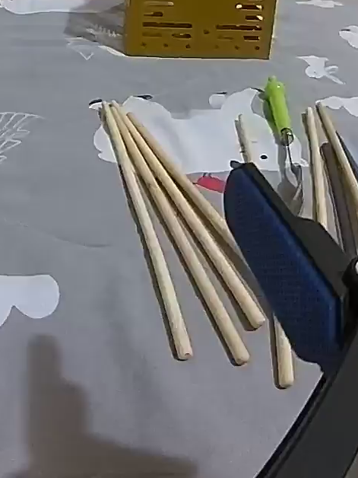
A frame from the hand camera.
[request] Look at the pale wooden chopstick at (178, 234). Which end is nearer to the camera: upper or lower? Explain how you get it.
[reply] Ends: upper (108, 105); lower (243, 363)
Axis, lower to upper (right, down, forward): x=-0.36, y=-0.68, z=0.64
Result: the lower end
